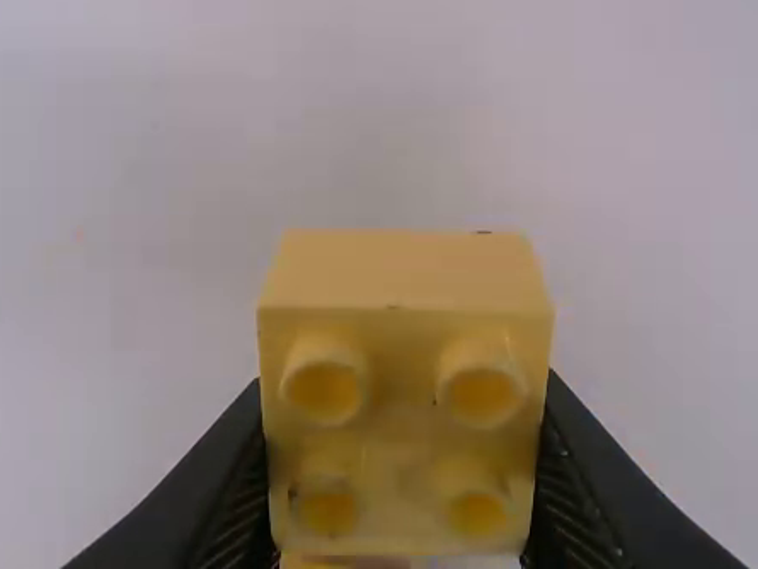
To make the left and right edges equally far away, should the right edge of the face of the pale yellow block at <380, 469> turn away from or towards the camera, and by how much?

0 degrees.

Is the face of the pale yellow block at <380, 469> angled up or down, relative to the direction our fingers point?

Up.

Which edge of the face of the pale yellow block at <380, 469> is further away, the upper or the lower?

Lower.

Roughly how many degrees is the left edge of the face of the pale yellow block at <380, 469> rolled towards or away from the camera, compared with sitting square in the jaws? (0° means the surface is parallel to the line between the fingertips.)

1 degree towards.

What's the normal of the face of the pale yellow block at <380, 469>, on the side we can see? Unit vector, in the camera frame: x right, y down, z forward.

x=-0.01, y=0.36, z=-0.93

